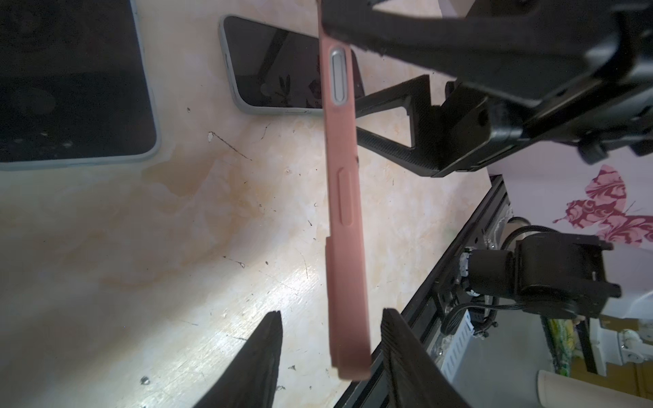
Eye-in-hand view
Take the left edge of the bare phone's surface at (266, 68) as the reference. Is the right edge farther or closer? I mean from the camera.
Farther

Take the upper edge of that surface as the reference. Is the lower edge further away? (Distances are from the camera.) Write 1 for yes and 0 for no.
0

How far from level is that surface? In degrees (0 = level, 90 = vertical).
1 deg

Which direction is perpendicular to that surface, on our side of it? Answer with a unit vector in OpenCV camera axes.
(0.60, -0.13, -0.79)

